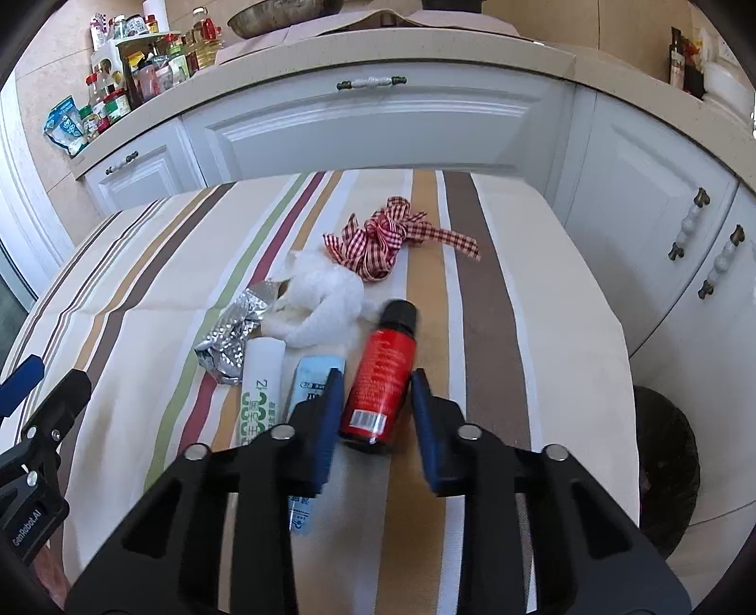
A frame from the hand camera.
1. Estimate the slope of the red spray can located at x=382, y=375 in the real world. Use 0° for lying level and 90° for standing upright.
0 deg
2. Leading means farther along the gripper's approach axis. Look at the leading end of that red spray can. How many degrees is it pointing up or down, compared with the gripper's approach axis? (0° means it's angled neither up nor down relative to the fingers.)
35 deg up
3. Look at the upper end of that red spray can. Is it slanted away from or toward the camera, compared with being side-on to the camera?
Away from the camera
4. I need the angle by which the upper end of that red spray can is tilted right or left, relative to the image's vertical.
17 deg right
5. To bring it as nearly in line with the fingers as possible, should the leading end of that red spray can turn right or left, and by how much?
Turn it 19 deg left
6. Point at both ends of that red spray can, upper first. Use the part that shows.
x=404, y=300 and x=359, y=449
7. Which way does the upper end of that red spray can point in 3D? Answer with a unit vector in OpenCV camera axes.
(0.27, -0.74, 0.62)
